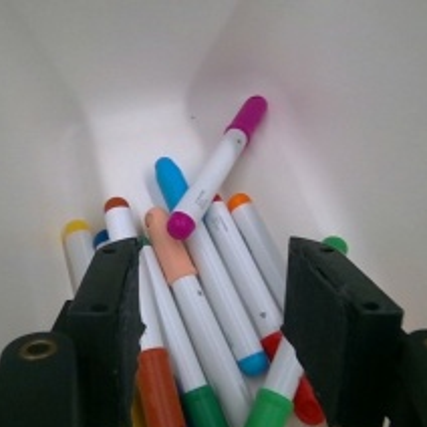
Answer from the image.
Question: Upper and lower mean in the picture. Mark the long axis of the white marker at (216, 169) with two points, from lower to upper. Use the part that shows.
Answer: (174, 237) and (261, 96)

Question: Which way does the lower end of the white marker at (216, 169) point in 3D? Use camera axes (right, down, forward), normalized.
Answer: [-0.38, 0.67, -0.64]

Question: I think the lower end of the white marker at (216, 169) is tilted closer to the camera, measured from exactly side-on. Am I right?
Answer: yes

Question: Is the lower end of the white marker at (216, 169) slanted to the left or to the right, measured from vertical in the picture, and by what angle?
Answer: 32 degrees left

